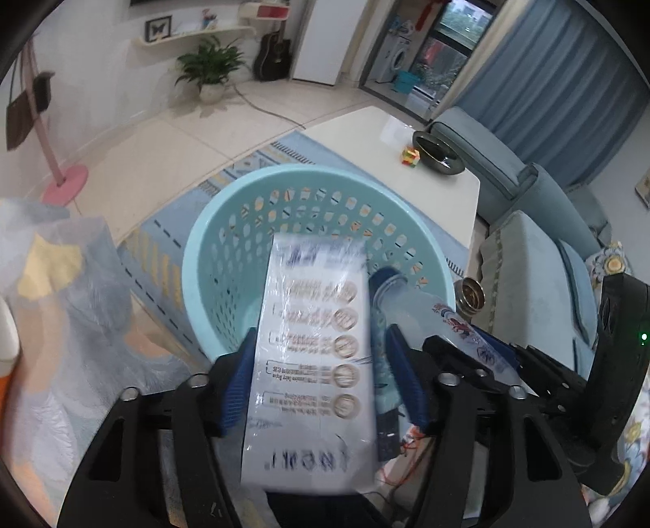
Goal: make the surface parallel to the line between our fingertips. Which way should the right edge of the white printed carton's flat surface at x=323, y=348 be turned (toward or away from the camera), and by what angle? Turn it 5 degrees toward the camera.
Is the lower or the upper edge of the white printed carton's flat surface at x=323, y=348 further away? Upper.
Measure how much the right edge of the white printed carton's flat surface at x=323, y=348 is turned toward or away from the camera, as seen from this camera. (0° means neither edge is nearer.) 6 degrees away.
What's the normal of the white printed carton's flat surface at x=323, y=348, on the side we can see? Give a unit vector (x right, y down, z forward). [0.10, -0.56, -0.82]
